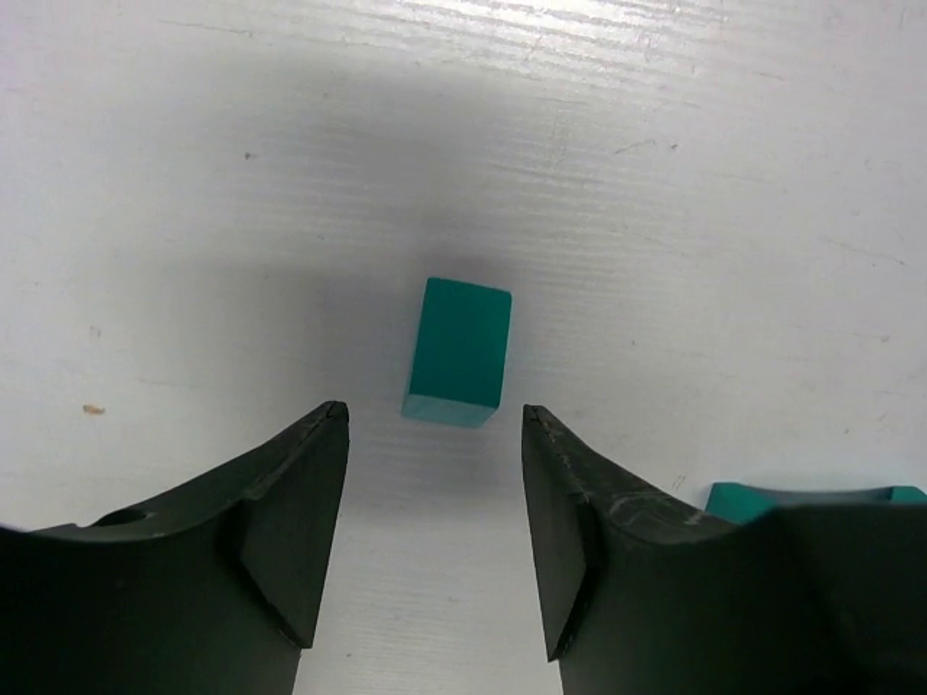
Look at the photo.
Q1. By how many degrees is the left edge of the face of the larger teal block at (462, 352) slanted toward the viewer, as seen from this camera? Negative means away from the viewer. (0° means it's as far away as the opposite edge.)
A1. 6

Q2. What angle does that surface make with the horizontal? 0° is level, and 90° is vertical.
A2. 41°

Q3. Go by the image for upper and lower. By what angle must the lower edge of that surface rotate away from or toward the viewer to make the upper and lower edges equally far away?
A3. Turn it away from the viewer by 14°

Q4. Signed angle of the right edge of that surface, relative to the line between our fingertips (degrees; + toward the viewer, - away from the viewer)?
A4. -6

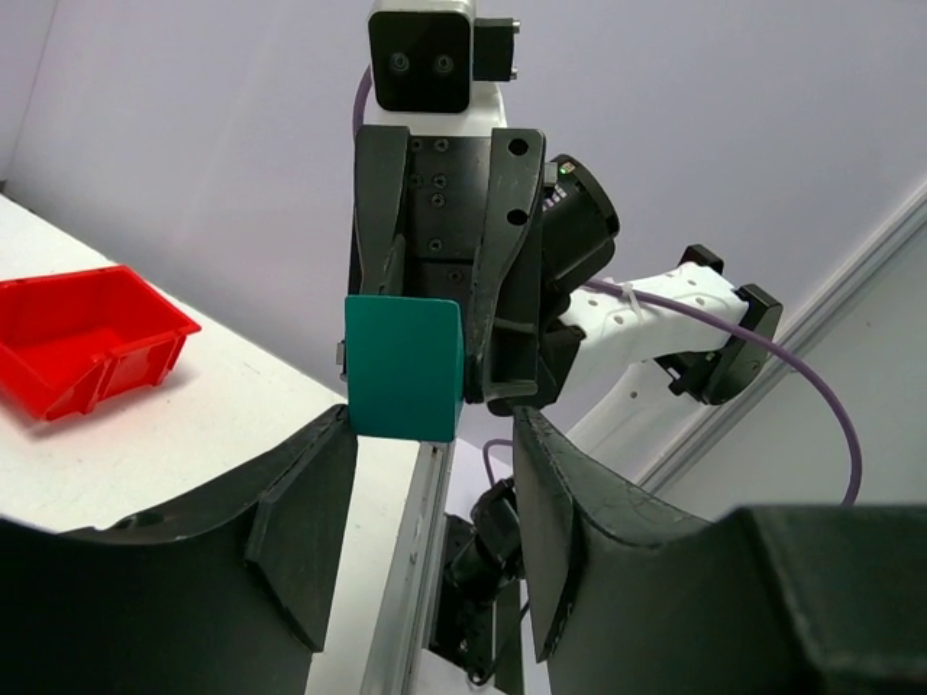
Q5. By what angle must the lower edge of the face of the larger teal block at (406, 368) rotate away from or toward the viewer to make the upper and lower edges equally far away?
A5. Turn it toward the viewer by 19°

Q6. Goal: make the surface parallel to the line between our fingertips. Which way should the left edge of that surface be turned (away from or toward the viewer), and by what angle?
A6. Turn it toward the viewer by 3°

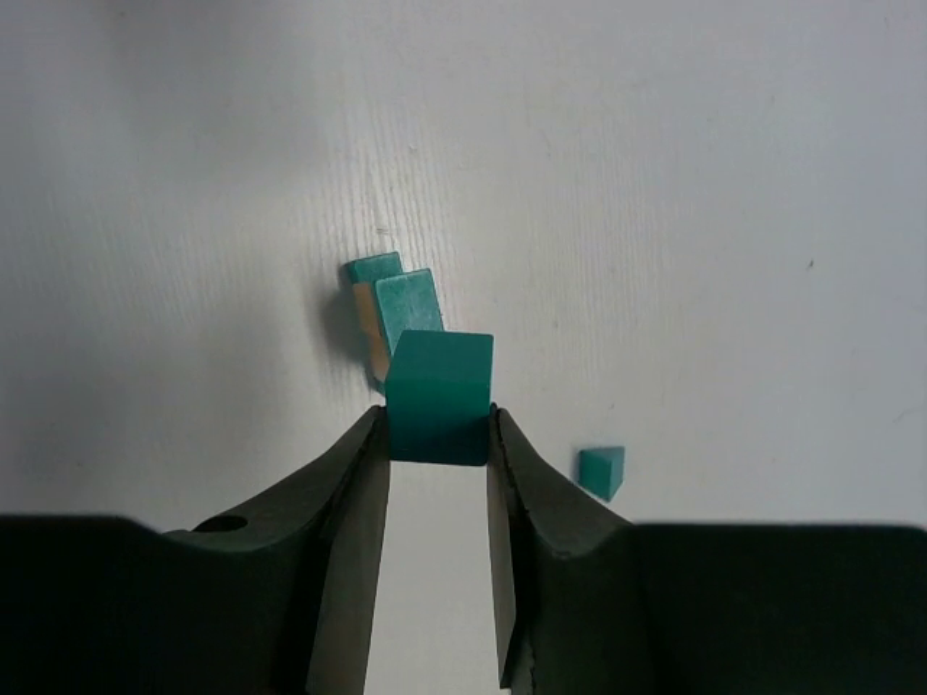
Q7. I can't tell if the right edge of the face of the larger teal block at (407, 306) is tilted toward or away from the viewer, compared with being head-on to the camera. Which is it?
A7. Away

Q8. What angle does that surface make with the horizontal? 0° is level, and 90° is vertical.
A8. 10°

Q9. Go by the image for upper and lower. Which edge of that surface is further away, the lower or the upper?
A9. Lower

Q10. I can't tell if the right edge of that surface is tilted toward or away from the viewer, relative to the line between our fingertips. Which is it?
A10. Away

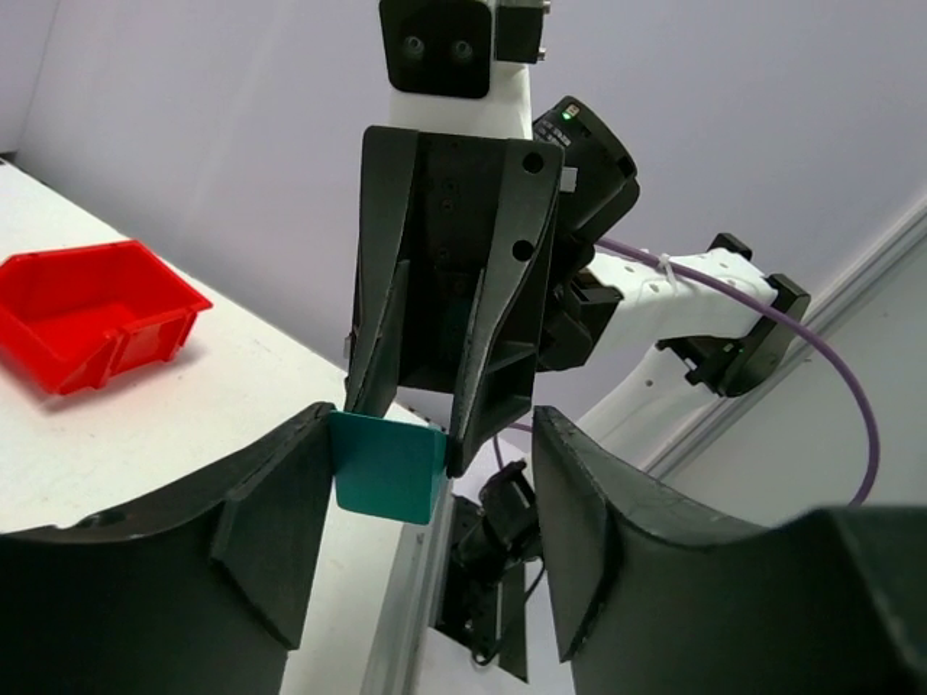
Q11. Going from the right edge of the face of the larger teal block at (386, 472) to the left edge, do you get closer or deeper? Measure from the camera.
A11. Deeper

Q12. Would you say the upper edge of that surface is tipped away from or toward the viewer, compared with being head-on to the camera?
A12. Toward

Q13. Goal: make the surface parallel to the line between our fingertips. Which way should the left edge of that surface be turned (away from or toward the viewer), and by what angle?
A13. Turn it toward the viewer by 6°

